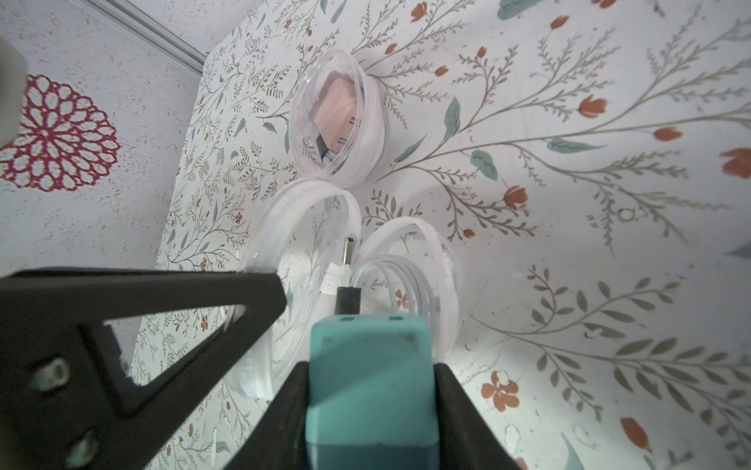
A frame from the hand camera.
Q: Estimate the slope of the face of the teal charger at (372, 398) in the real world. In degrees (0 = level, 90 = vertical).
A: 37 degrees
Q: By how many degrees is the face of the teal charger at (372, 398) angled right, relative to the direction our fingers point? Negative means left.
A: 2
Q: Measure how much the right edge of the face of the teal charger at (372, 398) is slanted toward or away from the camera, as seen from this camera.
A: Away by 2 degrees
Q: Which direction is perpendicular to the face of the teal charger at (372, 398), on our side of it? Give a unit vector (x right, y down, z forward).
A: x=0.04, y=-0.22, z=-0.98
